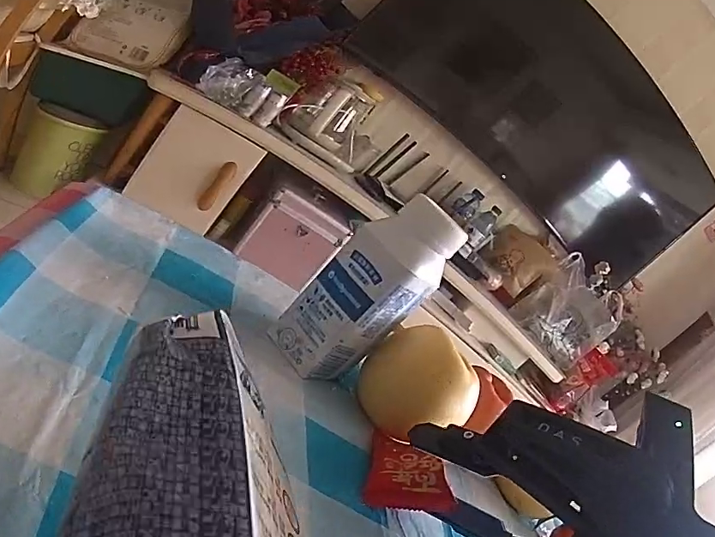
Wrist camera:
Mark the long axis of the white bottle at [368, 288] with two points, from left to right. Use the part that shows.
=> [290, 365] and [447, 214]
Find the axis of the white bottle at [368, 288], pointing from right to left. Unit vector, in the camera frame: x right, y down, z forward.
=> [-0.68, 0.71, 0.18]
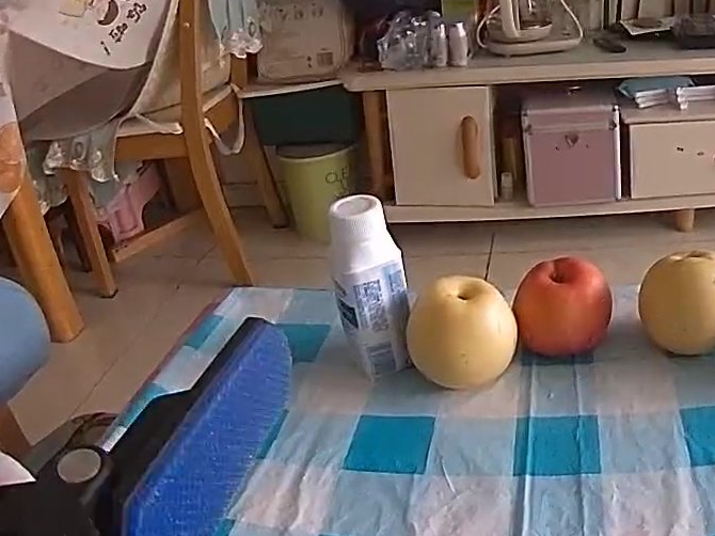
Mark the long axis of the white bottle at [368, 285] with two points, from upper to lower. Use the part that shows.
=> [353, 195] and [386, 375]
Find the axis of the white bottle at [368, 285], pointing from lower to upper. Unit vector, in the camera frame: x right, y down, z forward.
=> [-0.16, -0.91, -0.38]
